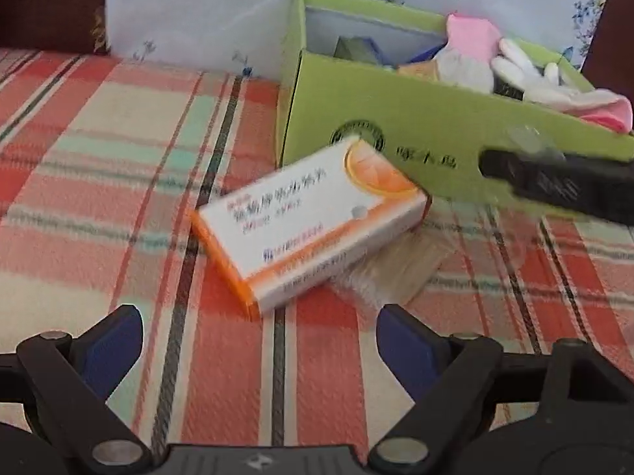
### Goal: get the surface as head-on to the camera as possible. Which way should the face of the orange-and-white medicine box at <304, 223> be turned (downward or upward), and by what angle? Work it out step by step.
Normal (right, down, forward): x=0.01, y=-0.57, z=-0.82
Result: Turn it 36 degrees downward.

